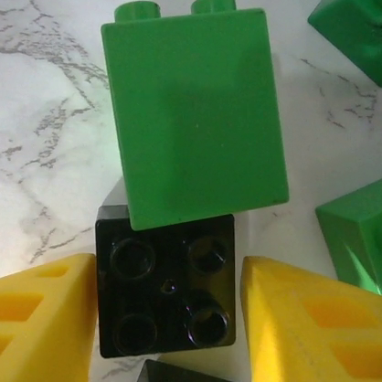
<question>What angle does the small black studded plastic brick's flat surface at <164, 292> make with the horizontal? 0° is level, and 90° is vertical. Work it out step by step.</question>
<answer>Normal (right, down, forward): x=0.19, y=0.19, z=-0.96
Up: x=0.21, y=0.13, z=-0.97
Result: 4°</answer>
